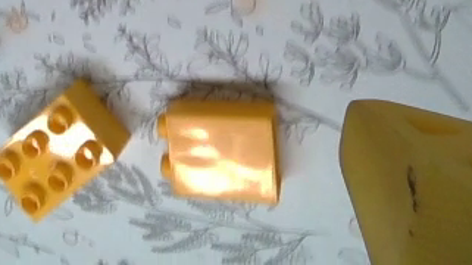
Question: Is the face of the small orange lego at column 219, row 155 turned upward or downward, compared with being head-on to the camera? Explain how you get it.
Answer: Normal (right, down, forward): (-0.15, 0.41, -0.90)
Result: down

